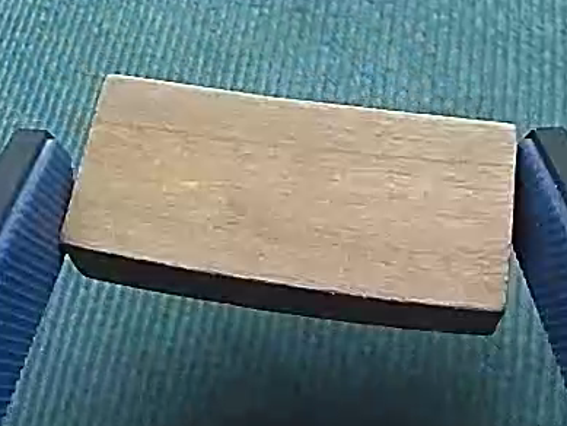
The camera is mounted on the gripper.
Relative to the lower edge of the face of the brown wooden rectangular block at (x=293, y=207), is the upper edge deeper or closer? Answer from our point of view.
Deeper.

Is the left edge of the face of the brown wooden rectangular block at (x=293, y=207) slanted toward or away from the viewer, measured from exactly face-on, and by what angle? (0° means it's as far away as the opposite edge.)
Away by 4 degrees.

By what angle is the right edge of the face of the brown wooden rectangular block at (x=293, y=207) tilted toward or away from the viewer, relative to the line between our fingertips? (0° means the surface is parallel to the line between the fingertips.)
Toward by 4 degrees.

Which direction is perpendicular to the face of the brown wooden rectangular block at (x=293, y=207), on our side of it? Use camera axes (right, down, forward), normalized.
x=-0.08, y=-0.30, z=-0.95

